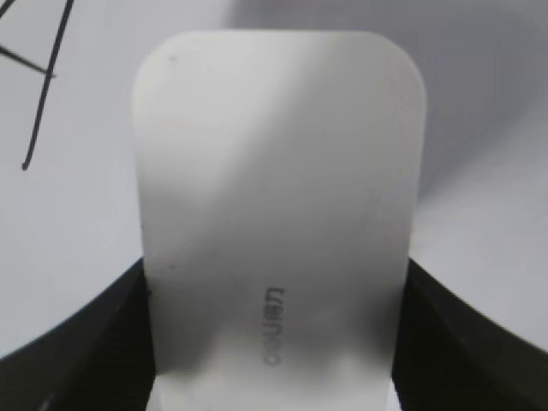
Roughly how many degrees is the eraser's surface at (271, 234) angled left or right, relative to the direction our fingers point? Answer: 4 degrees left
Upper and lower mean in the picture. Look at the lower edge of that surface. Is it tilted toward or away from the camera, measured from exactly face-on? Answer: Away
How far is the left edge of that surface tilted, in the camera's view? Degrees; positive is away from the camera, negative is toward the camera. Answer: 3
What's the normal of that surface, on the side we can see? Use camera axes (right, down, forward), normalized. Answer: [-0.04, 0.30, -0.95]
